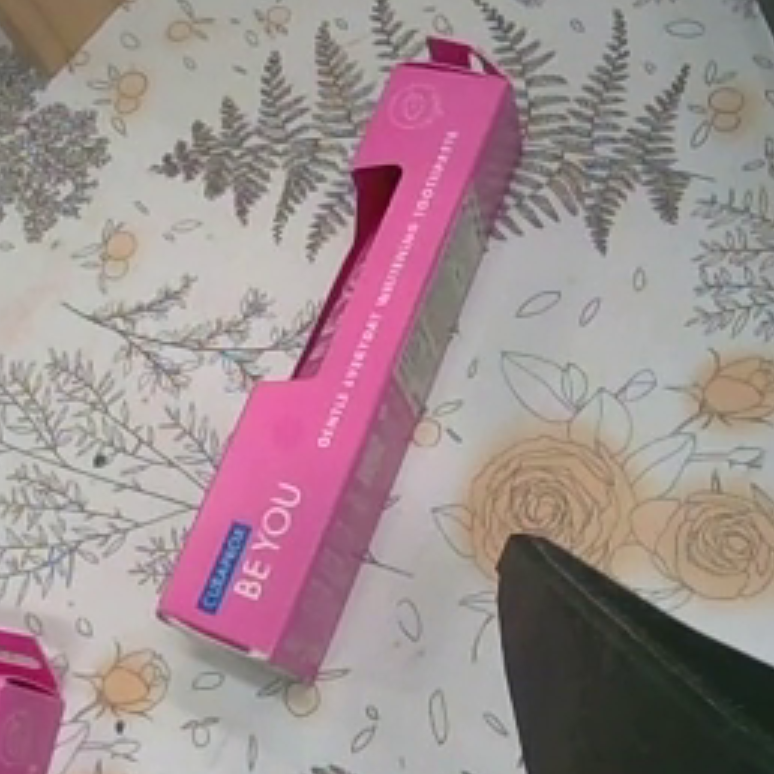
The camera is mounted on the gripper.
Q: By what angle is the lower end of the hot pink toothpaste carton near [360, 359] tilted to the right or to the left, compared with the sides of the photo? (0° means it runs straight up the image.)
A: To the left by 22°
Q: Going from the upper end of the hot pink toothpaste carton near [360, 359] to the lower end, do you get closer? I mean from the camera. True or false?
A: True
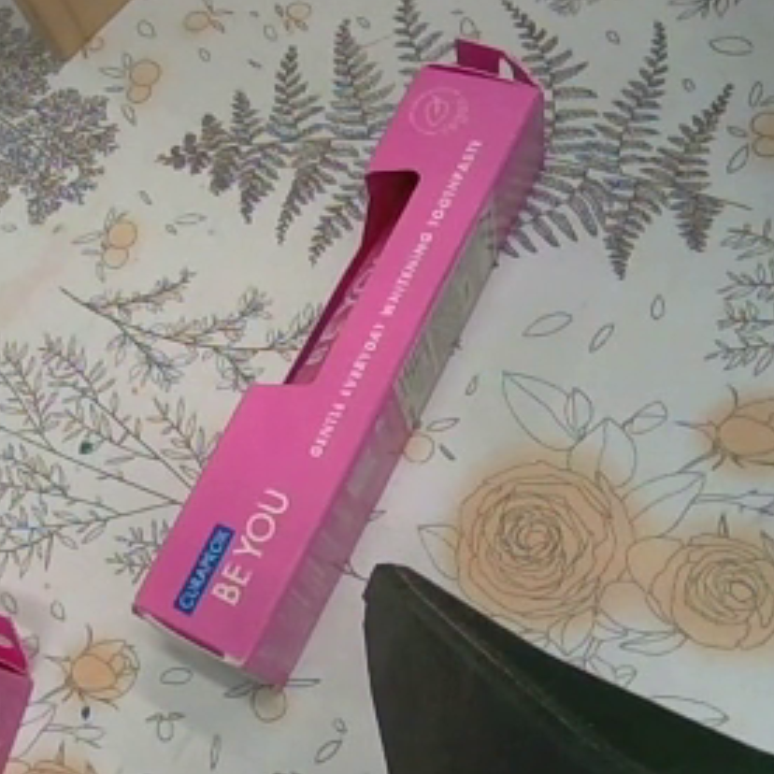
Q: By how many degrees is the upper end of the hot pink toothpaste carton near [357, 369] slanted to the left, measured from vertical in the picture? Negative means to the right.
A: -27
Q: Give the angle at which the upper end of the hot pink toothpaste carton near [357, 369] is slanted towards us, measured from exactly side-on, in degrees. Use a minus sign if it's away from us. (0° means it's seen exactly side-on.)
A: -18
